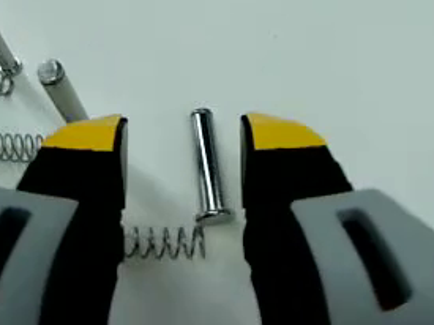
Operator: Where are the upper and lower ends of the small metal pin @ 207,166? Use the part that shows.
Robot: 200,108 and 214,224
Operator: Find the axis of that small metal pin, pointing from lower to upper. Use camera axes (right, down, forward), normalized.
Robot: (-0.13, -0.89, 0.44)
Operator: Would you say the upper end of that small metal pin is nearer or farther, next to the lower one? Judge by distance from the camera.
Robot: farther
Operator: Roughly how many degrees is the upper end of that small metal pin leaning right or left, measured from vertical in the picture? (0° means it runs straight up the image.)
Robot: left by 7°
